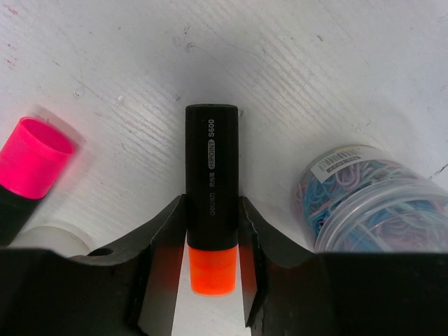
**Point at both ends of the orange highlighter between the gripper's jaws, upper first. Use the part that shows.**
x=212, y=104 and x=213, y=295

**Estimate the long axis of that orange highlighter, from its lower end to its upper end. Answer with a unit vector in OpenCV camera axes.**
[0.01, -0.95, -0.30]

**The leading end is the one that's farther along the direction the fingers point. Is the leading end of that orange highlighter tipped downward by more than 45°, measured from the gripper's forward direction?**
no

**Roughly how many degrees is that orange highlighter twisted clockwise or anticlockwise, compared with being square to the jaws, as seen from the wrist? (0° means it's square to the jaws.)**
0°

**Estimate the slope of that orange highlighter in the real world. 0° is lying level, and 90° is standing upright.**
4°

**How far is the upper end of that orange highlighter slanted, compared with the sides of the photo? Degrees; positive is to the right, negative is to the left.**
0

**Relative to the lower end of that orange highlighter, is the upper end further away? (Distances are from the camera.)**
no

